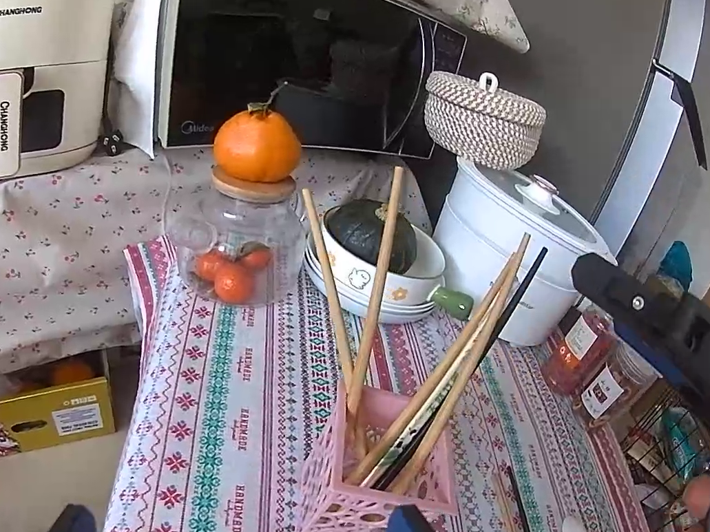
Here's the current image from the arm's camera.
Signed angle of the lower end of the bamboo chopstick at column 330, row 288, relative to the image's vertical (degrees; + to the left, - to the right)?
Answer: -13
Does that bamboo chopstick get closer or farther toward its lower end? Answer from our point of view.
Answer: Farther
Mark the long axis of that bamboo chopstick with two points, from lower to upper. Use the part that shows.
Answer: column 351, row 390 and column 305, row 187
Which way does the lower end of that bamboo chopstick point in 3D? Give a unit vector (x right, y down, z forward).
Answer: x=0.19, y=0.96, z=0.19
